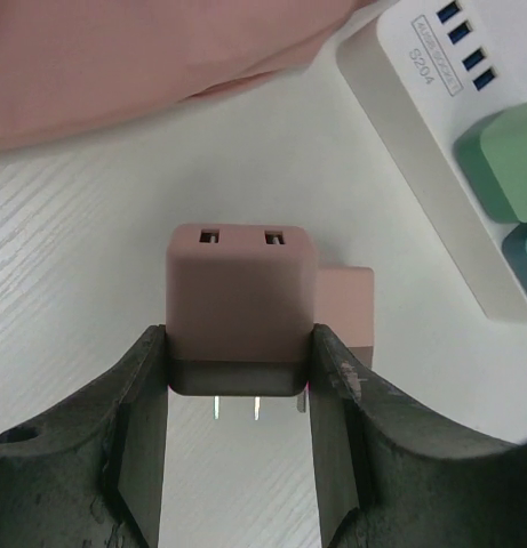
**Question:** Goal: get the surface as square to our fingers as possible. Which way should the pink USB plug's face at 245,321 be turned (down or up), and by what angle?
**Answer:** turn it 36° down

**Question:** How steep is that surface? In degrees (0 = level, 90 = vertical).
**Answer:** 19°

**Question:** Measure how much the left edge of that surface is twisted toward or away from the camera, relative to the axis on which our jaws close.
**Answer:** 2° toward

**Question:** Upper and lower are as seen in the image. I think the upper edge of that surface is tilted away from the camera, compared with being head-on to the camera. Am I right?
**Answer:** no

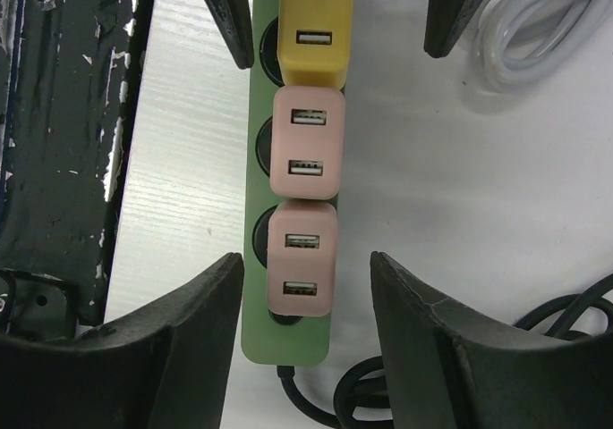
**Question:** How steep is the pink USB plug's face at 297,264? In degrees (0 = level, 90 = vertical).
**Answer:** 1°

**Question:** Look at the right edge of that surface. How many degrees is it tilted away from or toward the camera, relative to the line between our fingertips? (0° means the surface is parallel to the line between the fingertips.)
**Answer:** 1° toward

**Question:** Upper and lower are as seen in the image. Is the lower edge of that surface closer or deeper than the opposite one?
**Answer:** deeper

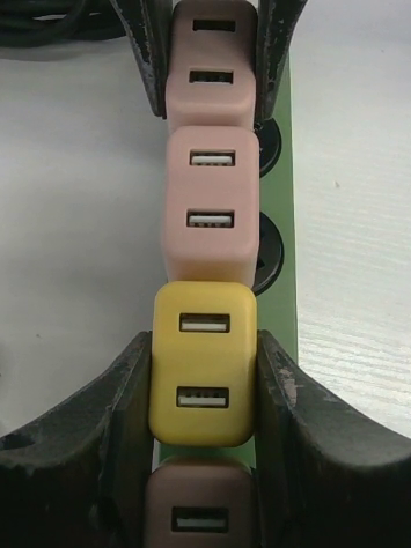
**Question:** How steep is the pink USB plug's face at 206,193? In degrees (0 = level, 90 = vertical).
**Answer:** 2°

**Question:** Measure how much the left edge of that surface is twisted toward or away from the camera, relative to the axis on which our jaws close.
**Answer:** 1° toward

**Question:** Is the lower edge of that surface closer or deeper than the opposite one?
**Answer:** closer

